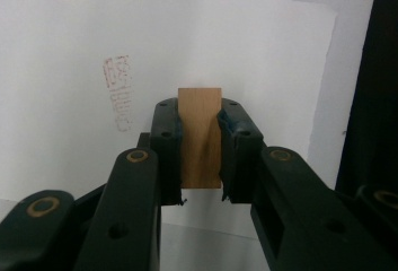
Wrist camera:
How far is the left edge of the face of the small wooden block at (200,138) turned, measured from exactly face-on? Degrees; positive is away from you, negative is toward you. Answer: -2
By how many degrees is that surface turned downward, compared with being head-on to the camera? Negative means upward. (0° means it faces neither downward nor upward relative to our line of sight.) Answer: 10
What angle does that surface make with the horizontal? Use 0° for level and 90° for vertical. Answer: 4 degrees
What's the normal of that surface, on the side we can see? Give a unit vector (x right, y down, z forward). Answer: [0.04, 0.17, -0.99]
